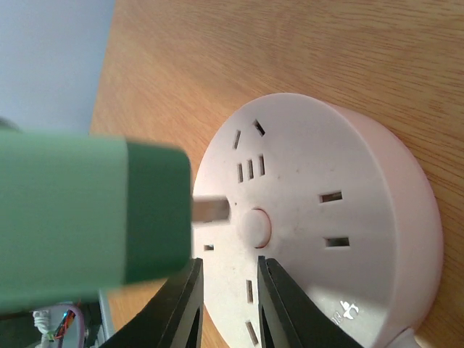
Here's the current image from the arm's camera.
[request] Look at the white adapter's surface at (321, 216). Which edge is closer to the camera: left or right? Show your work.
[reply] Normal (right, down, forward): x=-0.77, y=-0.04, z=-0.64
Result: the right edge
